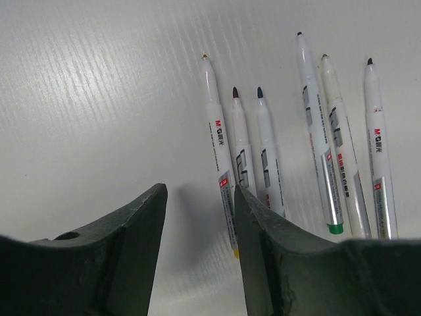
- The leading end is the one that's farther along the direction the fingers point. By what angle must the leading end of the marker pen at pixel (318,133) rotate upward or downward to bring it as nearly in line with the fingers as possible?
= Turn it down by 46 deg
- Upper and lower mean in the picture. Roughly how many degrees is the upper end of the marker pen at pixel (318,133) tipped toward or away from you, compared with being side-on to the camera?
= Toward by 5 deg
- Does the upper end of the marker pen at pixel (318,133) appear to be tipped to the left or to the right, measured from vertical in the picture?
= Left
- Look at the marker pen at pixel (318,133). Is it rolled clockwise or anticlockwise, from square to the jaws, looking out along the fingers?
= Anticlockwise
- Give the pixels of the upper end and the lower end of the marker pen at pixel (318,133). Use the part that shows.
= (299,32) and (335,234)
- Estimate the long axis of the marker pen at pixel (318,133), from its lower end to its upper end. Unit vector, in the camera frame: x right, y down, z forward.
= x=-0.21, y=-0.97, z=-0.08
